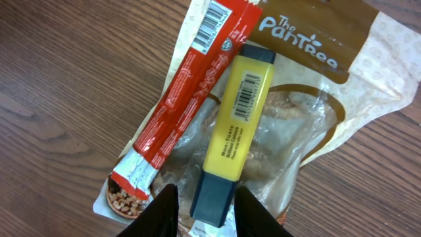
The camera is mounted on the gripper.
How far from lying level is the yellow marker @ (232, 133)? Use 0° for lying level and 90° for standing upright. 6 deg.
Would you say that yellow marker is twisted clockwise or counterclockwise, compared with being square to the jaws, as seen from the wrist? CW.
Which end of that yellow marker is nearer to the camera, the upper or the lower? Upper.
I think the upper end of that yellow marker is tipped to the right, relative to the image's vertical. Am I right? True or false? True.
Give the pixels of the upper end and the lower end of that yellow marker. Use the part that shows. (259, 47) and (205, 222)
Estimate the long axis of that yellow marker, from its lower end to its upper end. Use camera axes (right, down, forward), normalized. (0.28, -0.95, -0.09)
